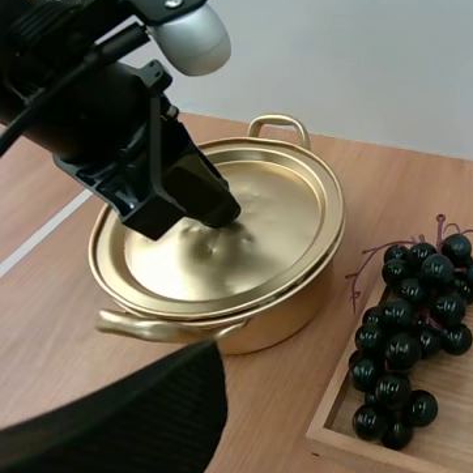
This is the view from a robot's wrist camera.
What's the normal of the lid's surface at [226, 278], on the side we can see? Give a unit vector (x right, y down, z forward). [-0.26, -0.68, -0.68]
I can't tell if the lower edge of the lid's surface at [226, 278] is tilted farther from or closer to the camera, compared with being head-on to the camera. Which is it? closer
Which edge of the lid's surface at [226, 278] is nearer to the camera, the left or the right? right
